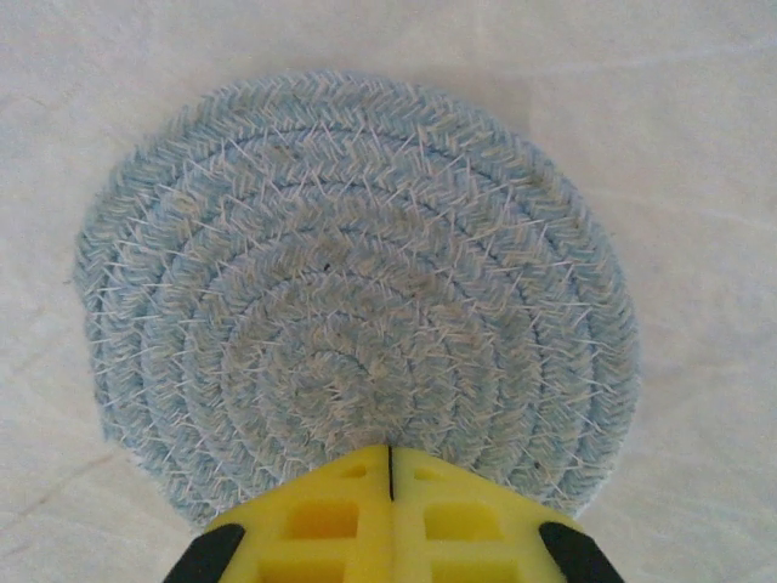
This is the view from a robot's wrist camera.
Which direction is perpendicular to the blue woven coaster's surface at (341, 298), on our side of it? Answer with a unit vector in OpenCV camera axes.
(-0.09, 0.29, -0.95)
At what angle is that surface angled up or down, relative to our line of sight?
18 degrees down
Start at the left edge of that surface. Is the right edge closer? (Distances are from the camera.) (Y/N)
Y
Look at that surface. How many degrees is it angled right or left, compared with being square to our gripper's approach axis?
5 degrees left
